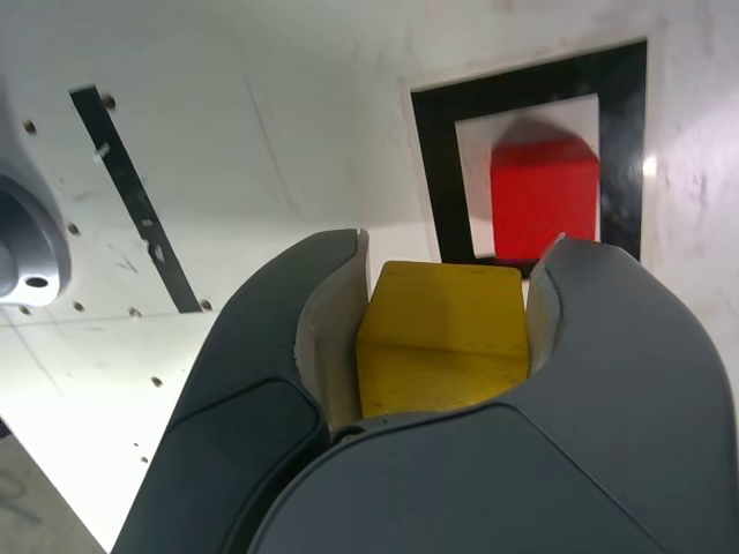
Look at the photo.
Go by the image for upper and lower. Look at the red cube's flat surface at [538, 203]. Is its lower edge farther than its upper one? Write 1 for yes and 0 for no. 1
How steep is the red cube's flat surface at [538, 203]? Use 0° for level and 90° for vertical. 5 degrees
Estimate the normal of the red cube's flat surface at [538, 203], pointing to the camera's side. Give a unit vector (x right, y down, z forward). x=-0.29, y=0.42, z=-0.86
